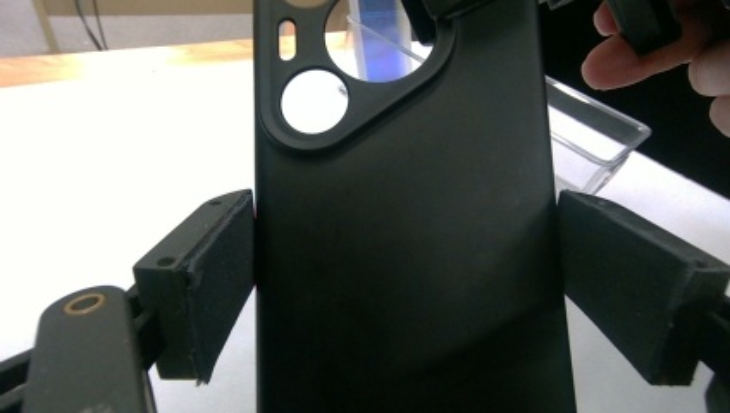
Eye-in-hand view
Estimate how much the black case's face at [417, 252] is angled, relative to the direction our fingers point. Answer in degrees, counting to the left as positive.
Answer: 4
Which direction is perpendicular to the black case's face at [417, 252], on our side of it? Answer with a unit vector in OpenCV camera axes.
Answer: (-0.06, -0.08, -1.00)
